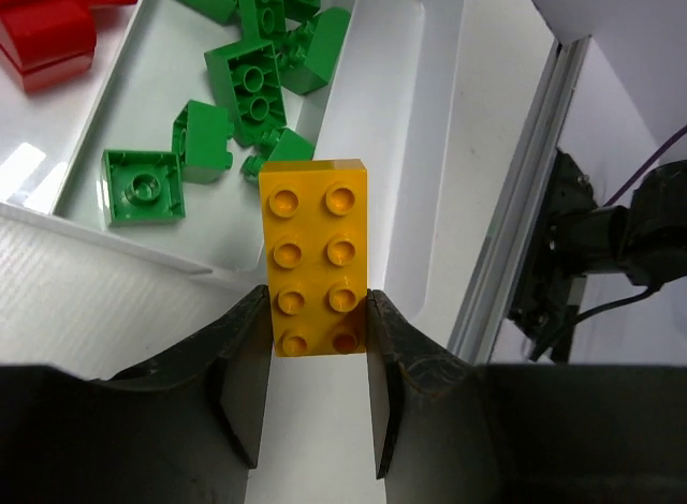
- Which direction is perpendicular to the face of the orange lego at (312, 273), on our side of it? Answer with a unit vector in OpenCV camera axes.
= [0.09, 0.32, -0.94]
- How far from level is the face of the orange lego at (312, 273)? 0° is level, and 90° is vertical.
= 37 deg
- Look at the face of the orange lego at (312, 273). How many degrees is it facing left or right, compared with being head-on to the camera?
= right by 2 deg
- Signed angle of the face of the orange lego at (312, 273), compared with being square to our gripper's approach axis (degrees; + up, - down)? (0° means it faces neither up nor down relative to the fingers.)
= 32
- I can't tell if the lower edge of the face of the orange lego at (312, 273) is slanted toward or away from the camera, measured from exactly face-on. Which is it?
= away from the camera
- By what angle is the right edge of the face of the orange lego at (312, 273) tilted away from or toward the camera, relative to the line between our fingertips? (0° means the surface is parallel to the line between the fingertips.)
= away from the camera by 5 deg
